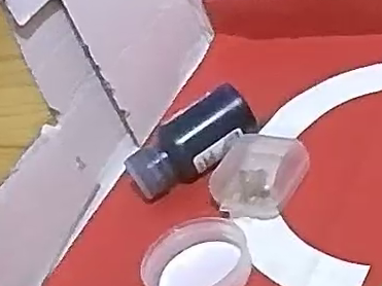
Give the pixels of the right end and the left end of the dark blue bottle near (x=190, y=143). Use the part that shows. (x=245, y=99) and (x=135, y=187)
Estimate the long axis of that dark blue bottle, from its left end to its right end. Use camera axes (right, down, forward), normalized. [0.79, -0.62, -0.02]
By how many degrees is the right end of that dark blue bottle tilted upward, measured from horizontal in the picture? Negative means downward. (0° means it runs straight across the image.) 39
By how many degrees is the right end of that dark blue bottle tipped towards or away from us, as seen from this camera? 1 deg towards
